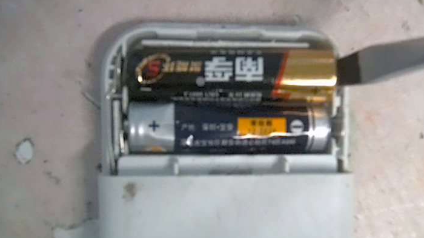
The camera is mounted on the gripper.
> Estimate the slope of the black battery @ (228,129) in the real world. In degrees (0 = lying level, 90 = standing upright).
0°
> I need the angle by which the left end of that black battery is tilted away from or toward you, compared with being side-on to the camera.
7° toward me
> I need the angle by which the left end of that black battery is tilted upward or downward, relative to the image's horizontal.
1° upward
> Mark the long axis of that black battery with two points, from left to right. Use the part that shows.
(126,128) and (331,130)
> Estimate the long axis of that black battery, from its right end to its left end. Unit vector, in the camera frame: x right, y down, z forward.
x=-1.00, y=-0.02, z=-0.08
